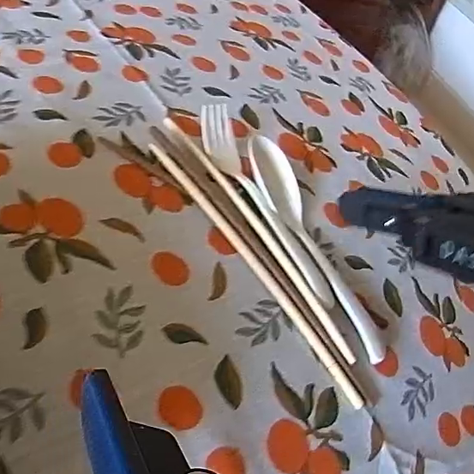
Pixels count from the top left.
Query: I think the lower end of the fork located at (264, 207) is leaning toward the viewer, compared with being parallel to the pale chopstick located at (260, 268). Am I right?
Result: Yep.
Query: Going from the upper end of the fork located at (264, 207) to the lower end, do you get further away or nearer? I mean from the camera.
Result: Nearer.
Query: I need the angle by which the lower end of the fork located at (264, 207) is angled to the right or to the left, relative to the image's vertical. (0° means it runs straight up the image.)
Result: Right by 36°.
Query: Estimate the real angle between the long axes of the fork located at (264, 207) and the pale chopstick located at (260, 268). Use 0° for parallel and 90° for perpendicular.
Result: 13°.
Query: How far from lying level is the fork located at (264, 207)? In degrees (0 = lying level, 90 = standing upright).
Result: 3°.
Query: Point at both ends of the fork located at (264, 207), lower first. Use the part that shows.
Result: (330, 306) and (192, 113)
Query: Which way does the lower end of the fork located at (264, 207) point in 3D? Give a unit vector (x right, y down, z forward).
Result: (0.50, 0.74, -0.46)
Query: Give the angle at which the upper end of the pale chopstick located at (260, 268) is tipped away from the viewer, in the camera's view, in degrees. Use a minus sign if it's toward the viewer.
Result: 13
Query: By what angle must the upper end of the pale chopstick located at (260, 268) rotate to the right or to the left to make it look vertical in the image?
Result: Turn it right by 39°.
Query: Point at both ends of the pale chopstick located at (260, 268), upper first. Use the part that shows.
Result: (145, 136) and (363, 408)
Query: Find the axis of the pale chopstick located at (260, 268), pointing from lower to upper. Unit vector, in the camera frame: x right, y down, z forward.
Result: (-0.63, -0.73, 0.27)
